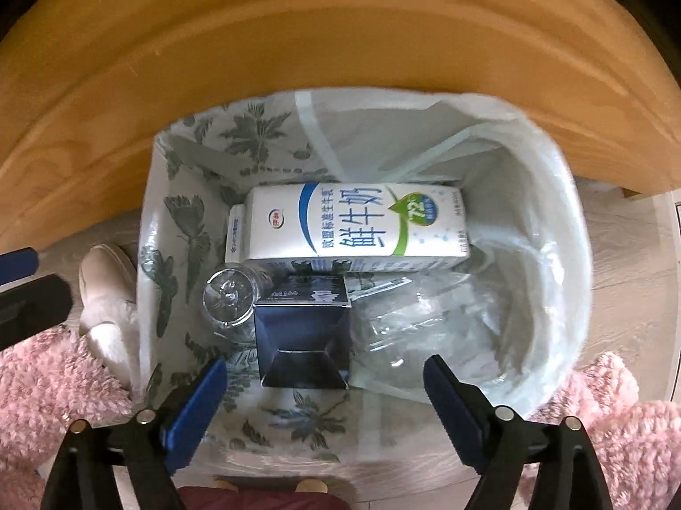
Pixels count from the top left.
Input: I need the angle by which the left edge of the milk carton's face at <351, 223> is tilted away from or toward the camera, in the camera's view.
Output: toward by 4 degrees
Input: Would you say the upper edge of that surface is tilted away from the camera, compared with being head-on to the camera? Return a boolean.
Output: true
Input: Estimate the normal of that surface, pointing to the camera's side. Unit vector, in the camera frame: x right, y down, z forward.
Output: (0.02, -0.16, -0.99)
